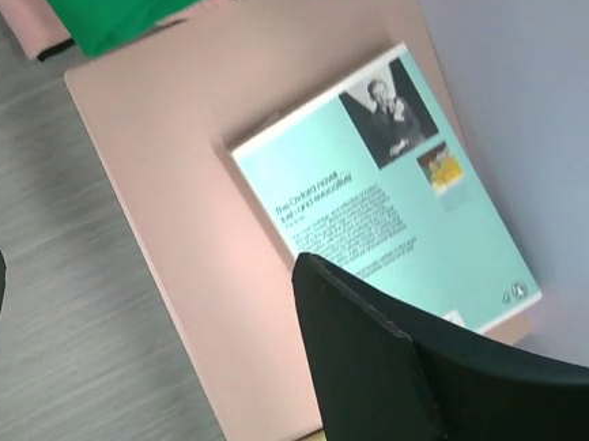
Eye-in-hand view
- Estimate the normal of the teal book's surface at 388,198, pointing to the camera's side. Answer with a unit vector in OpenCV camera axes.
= x=0.27, y=0.18, z=-0.95
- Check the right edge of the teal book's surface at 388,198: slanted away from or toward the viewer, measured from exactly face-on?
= Away
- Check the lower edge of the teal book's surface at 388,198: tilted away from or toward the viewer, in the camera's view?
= Away
